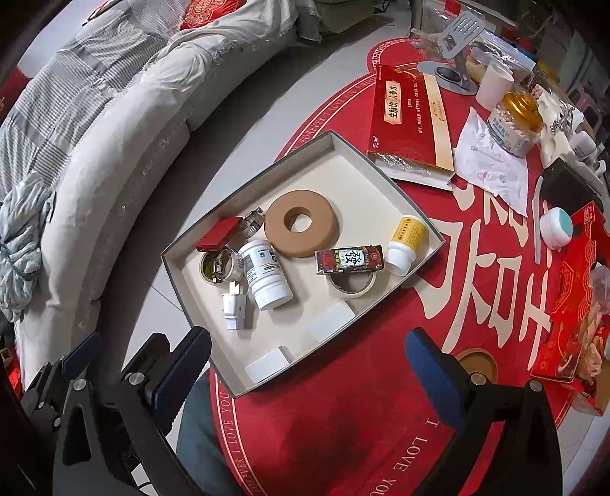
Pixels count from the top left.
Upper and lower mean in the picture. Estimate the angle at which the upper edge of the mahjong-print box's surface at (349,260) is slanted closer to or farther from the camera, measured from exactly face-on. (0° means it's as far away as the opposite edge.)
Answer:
14° farther.
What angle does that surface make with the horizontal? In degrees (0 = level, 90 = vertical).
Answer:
2°.
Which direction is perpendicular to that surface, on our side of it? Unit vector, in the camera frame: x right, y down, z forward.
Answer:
(-0.12, -0.28, -0.95)
